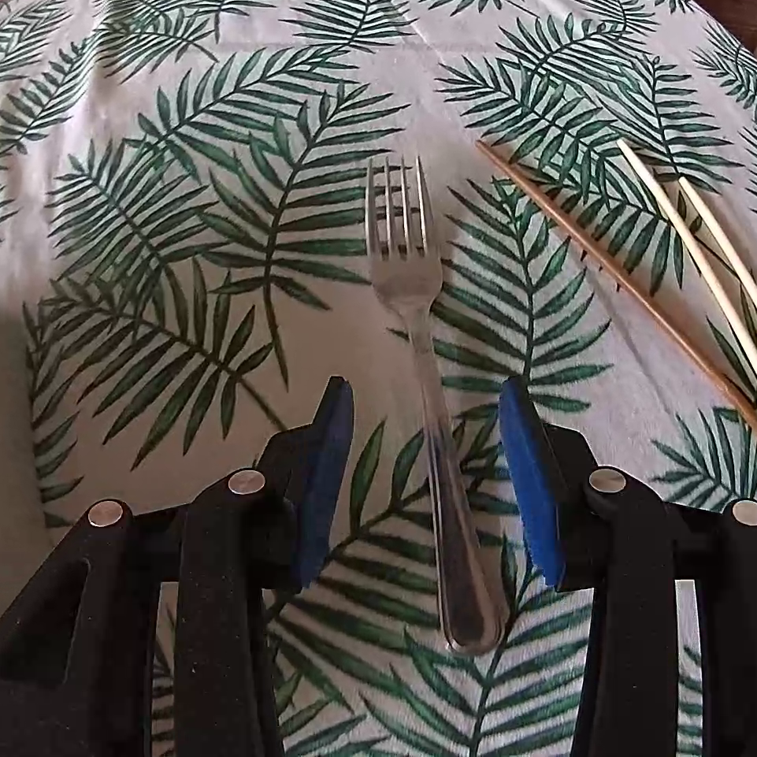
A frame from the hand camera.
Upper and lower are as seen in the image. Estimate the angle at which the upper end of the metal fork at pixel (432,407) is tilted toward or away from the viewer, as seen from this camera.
Away from the viewer by 16 degrees.
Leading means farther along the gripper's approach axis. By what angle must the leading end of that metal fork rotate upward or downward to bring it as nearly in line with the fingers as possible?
Turn it downward by 46 degrees.
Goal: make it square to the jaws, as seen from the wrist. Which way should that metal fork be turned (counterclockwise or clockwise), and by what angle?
Turn it clockwise by 13 degrees.
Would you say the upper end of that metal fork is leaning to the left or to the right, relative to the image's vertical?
To the left.
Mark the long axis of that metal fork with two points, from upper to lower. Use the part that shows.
(388,156) and (479,653)
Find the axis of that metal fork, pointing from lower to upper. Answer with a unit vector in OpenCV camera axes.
[-0.13, -0.95, 0.28]
